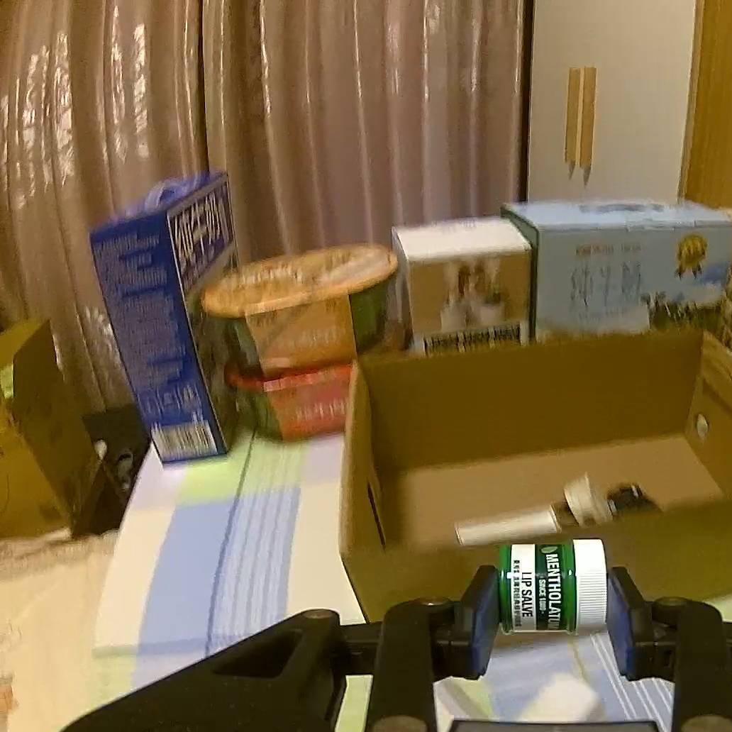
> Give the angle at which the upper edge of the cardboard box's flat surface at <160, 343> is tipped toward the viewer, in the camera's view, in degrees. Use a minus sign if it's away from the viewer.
28
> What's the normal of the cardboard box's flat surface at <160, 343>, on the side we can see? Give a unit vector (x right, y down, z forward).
(0.02, 0.48, -0.88)
